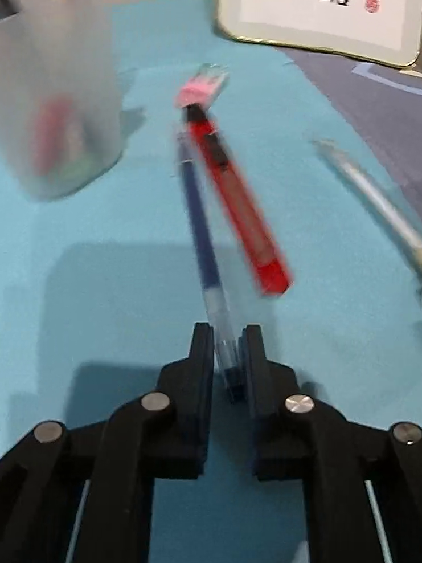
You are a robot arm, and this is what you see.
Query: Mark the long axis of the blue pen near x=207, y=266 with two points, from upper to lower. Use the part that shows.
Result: x=180, y=132 and x=237, y=399
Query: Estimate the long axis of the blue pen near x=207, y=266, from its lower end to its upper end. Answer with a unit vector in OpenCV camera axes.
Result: (-0.19, -0.88, 0.44)
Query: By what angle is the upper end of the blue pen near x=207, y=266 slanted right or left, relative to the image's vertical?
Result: Left by 12 degrees.
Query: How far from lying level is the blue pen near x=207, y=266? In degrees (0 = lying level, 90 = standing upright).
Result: 1 degree.
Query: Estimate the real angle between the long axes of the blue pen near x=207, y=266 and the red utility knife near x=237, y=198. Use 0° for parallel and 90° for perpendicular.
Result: 9 degrees.
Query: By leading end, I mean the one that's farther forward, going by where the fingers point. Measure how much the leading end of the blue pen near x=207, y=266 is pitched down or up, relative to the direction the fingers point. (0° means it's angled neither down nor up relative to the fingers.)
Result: Up by 43 degrees.
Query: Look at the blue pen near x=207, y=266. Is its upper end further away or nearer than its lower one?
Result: Further away.
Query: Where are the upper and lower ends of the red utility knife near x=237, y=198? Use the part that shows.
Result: x=190, y=104 and x=283, y=293
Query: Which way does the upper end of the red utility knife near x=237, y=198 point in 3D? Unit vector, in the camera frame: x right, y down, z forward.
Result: (-0.33, -0.86, 0.39)
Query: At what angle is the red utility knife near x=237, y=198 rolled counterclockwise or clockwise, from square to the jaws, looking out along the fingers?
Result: Counterclockwise by 28 degrees.
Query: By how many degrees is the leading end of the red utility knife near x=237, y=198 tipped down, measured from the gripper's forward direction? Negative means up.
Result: -46
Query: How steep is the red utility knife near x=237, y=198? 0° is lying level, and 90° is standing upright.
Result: 1 degree.
